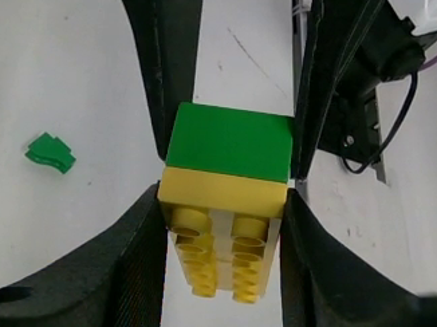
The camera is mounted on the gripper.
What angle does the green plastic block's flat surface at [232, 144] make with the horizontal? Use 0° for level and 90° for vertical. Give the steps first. Normal (right, down, forward): [-0.02, -0.44, -0.90]
Up: [0.45, -0.42, -0.79]
Result: 28°.
